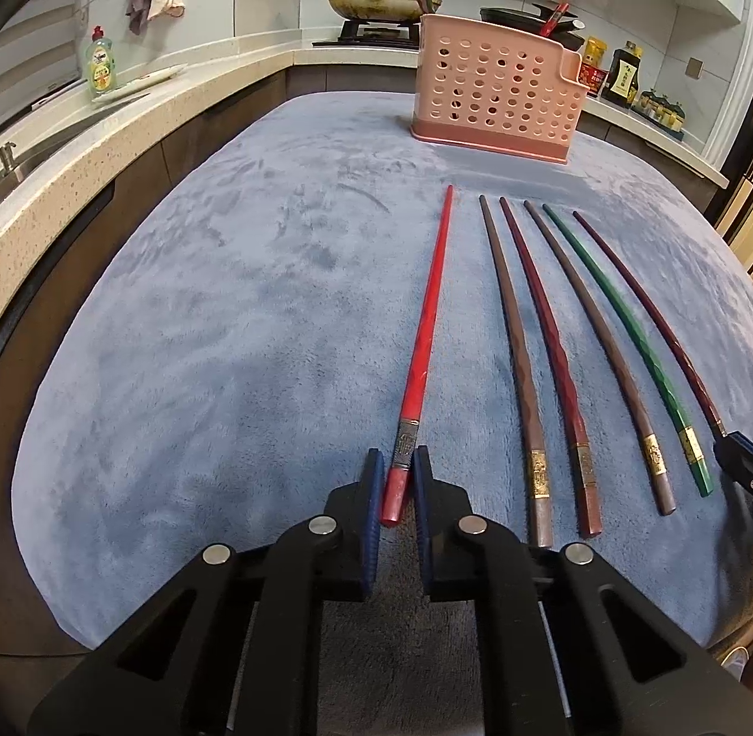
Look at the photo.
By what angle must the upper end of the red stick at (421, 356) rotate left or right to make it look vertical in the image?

turn it left by 10°

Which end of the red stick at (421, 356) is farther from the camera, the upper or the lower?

upper

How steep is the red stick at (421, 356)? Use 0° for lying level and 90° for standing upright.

0°

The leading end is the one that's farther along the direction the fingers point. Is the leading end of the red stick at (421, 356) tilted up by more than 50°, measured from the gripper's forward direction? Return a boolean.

false

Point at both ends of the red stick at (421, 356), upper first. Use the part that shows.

(450, 185) and (388, 526)

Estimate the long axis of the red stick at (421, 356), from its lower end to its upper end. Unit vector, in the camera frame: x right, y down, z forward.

[0.22, -0.81, 0.54]

